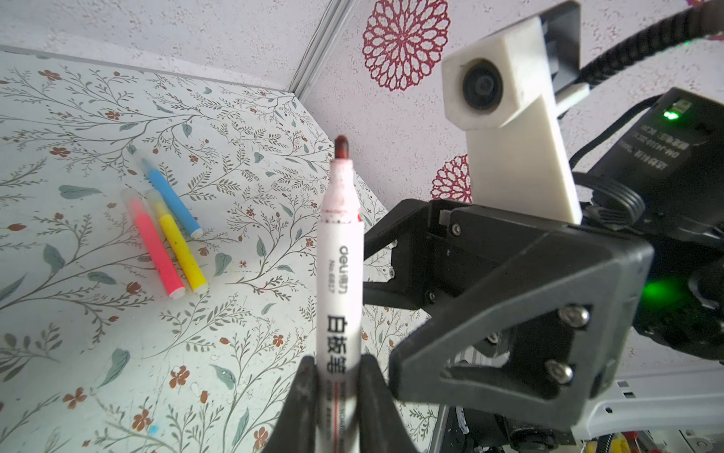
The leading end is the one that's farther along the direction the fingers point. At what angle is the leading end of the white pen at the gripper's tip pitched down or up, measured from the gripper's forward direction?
up by 65 degrees

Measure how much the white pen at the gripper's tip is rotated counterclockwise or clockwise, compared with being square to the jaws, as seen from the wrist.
clockwise by 1 degree

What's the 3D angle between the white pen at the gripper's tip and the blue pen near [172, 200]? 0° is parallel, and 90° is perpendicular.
43 degrees

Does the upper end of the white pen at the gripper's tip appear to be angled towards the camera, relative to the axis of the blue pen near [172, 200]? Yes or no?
yes

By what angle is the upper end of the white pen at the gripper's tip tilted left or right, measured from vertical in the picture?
right by 1 degree

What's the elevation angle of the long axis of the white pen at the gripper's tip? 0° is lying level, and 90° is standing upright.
37 degrees

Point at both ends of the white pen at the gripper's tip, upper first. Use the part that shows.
[341, 135] and [338, 452]

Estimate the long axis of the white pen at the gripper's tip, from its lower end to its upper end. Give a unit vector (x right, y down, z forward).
x=0.01, y=-1.00, z=-0.04

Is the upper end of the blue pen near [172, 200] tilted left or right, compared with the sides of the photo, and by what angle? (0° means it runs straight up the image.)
left by 36 degrees

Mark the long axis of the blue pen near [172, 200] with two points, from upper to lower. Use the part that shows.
[142, 158] and [199, 237]

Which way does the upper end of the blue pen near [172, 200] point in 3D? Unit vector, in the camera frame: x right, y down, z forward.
x=-0.66, y=-0.75, z=0.06

